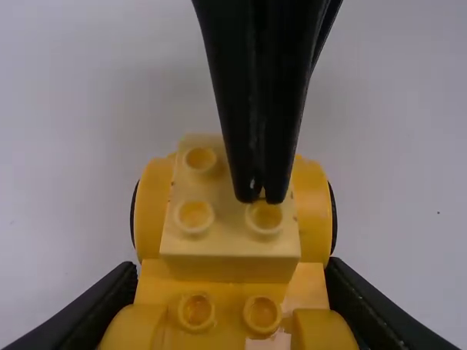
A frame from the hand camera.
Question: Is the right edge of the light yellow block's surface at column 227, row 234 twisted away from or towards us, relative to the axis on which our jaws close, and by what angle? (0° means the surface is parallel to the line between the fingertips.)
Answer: Towards by 2°.

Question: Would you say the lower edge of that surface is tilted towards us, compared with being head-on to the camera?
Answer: Yes.

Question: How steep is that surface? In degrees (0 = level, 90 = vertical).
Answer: 6°.

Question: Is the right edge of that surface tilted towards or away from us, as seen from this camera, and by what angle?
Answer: Towards by 3°.

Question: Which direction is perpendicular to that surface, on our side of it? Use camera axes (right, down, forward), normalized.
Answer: [-0.03, -0.46, -0.89]

